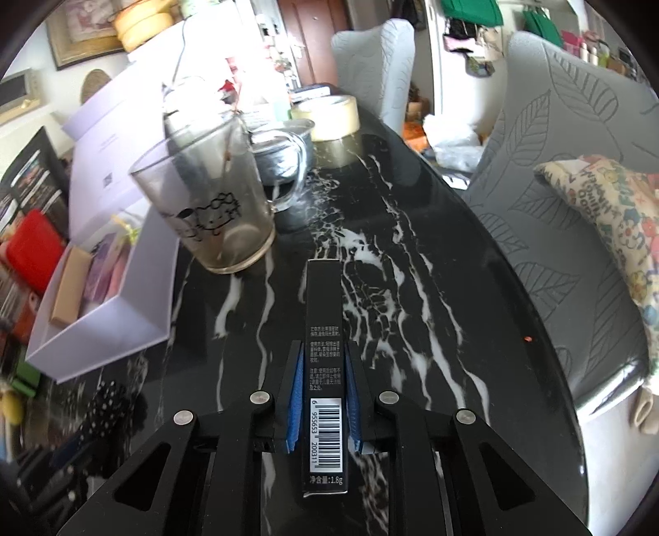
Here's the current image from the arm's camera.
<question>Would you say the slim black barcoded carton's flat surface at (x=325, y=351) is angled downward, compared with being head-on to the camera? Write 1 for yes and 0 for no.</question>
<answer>0</answer>
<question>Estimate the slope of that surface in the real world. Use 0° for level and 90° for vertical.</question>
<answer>10 degrees</answer>
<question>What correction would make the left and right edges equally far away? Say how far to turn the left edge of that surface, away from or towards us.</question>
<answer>turn it 1 degree towards us</answer>
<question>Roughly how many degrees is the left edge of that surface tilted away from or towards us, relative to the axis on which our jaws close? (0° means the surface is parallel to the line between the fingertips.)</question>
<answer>2 degrees away from us</answer>
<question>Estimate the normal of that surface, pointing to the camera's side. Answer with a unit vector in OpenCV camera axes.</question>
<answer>x=-0.01, y=-0.62, z=-0.78</answer>
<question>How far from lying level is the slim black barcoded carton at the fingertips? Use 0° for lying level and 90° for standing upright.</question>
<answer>1 degree</answer>
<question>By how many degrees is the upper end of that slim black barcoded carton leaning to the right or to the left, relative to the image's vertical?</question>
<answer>1 degree to the left</answer>
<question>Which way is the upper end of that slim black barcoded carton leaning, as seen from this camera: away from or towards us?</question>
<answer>away from us</answer>
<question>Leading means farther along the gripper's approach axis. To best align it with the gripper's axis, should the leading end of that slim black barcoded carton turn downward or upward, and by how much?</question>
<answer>turn it 39 degrees downward</answer>
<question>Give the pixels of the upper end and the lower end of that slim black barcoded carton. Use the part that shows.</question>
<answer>(x=322, y=259) and (x=326, y=496)</answer>
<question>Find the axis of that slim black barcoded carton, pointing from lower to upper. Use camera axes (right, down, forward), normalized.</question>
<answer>x=-0.03, y=-0.78, z=0.63</answer>
